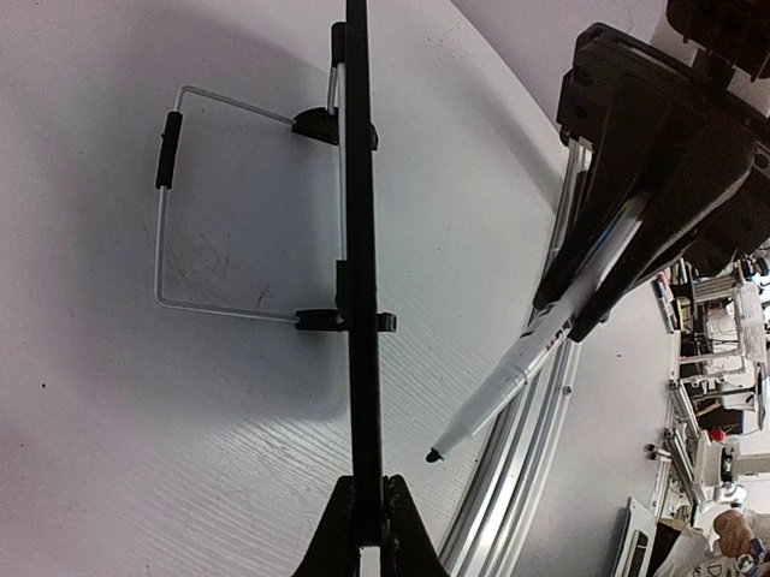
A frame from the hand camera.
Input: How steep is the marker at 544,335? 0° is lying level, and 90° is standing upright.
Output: 21°.
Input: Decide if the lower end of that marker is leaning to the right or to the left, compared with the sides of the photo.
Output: To the left.
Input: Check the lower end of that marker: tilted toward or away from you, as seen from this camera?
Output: Toward me.
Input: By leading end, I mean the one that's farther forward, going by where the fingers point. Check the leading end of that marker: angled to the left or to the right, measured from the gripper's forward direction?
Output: To the right.
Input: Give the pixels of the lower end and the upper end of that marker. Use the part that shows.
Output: 429,462 and 645,195
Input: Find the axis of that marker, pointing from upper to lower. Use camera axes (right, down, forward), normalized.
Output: [-0.71, 0.65, -0.26]
